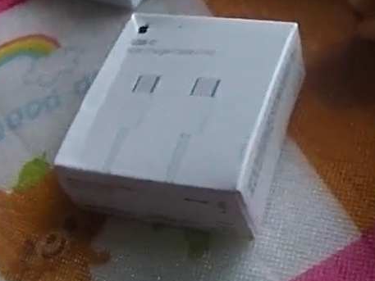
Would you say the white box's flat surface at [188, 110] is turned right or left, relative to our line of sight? left
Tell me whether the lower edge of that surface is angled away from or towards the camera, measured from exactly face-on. towards the camera
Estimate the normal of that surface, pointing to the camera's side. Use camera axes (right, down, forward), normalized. x=-0.32, y=-0.61, z=-0.73
